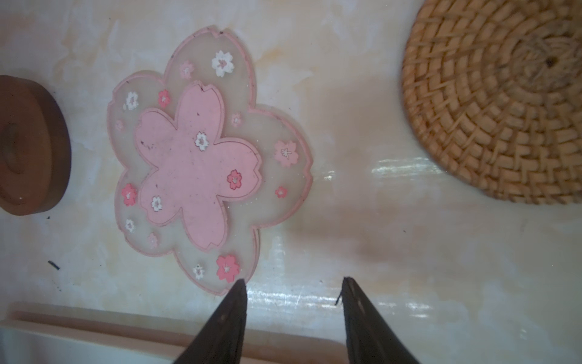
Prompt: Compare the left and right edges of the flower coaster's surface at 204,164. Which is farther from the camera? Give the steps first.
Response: Normal (right, down, forward): (-0.27, 0.12, -0.95)
Result: Left

